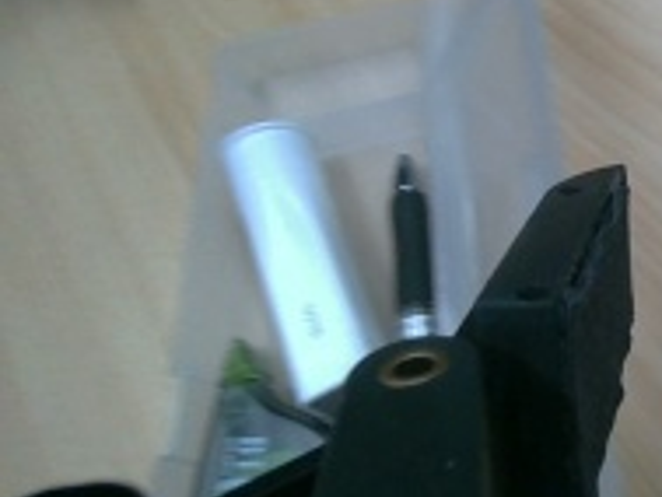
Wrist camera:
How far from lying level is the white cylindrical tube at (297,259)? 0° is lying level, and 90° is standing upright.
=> 5 degrees.
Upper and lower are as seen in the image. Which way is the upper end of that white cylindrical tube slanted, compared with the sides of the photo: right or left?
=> Left.
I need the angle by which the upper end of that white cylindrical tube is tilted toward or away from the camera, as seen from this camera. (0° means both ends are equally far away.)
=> Away from the camera by 30 degrees.
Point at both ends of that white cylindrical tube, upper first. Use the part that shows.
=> (260,123) and (334,393)
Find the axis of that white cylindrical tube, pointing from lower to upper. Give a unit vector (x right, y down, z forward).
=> [-0.24, -0.84, 0.49]
